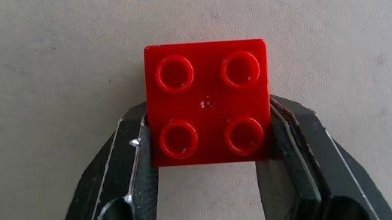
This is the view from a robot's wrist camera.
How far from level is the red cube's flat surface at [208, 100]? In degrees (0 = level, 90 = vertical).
6°
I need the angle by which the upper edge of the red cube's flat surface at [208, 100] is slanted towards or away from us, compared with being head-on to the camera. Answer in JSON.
{"direction": "towards", "degrees": 3}
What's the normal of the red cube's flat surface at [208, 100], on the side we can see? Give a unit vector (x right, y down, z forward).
x=-0.01, y=0.08, z=-1.00
